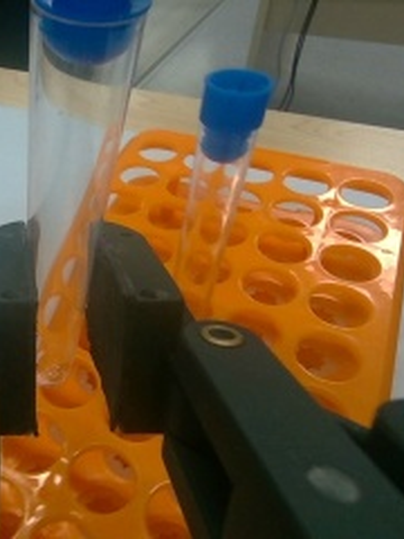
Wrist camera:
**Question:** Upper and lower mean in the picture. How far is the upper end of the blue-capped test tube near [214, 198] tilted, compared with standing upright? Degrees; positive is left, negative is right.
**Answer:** 0

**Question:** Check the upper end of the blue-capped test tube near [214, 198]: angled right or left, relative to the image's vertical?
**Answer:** right

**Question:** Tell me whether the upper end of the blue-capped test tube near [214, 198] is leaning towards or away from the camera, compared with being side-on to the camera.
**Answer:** towards

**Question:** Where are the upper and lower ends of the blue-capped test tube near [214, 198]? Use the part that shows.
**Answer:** [239, 70] and [190, 316]

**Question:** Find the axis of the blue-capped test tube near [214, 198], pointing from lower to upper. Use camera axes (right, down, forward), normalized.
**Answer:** x=0.13, y=-0.69, z=-0.71

